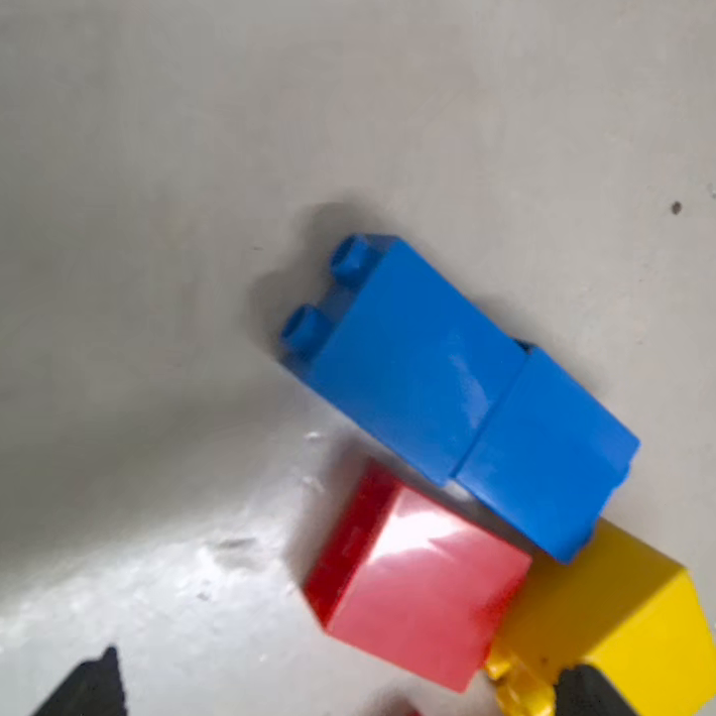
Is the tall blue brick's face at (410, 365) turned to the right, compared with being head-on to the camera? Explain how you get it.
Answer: Normal (right, down, forward): [0.36, 0.18, -0.92]
Result: Yes
